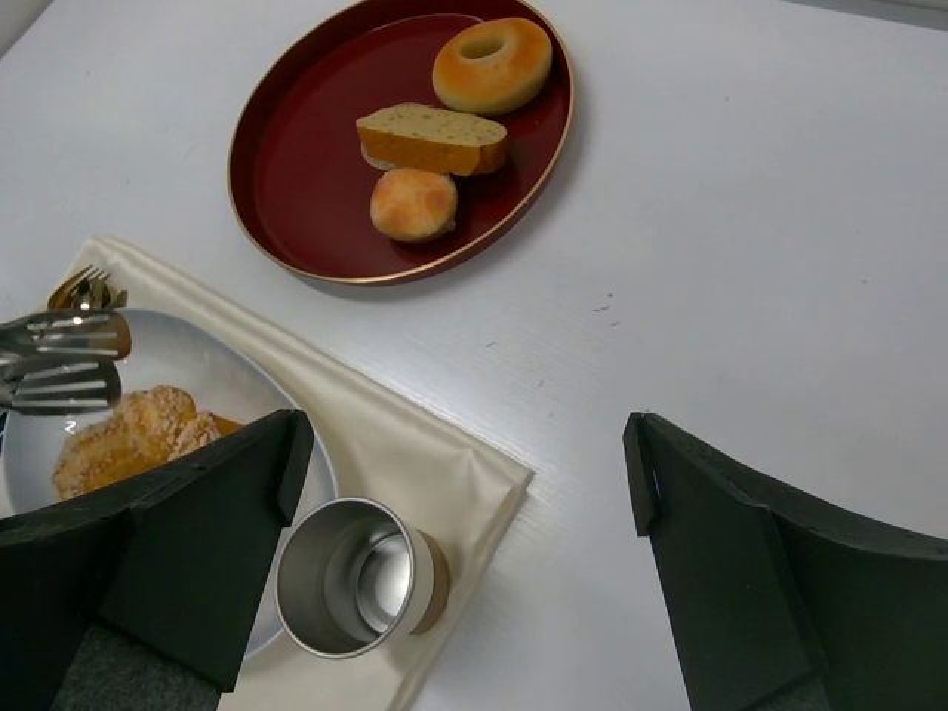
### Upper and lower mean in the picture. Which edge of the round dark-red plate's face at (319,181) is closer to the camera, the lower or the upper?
The lower edge.

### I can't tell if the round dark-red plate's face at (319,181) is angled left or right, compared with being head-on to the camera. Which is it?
Left.

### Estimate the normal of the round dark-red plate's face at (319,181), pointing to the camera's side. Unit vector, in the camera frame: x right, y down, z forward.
[-0.27, -0.35, -0.90]

